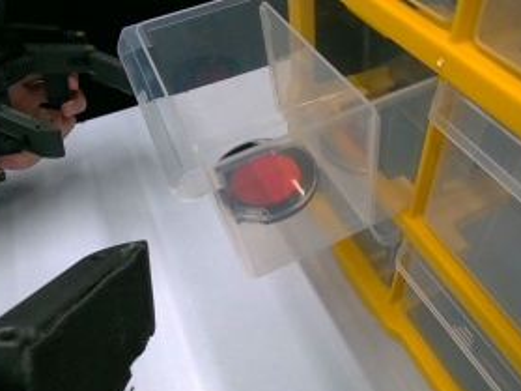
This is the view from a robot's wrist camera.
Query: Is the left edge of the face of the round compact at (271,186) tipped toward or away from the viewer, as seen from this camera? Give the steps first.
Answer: Normal (right, down, forward): (0.39, 0.67, -0.63)
Result: Toward
